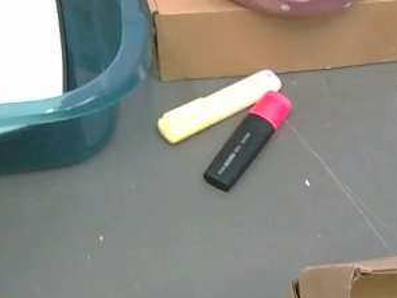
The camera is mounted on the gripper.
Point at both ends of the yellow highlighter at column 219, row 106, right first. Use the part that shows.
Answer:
column 278, row 76 and column 161, row 135
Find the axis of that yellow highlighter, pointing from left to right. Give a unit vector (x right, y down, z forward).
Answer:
x=0.80, y=-0.43, z=0.42
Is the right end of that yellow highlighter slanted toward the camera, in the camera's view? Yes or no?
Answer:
no
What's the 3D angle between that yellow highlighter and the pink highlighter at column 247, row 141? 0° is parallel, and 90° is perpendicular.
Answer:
20 degrees
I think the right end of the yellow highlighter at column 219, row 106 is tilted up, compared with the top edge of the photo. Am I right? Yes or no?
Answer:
yes
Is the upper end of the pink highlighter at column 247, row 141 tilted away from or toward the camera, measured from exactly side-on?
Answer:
away
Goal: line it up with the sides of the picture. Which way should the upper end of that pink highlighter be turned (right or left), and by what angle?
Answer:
turn it left by 37 degrees
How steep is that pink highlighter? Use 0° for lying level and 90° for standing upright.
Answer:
3 degrees
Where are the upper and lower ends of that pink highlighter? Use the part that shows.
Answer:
column 282, row 93 and column 212, row 186
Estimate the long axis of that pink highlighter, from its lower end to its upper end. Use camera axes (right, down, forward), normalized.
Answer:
x=0.54, y=-0.66, z=0.52
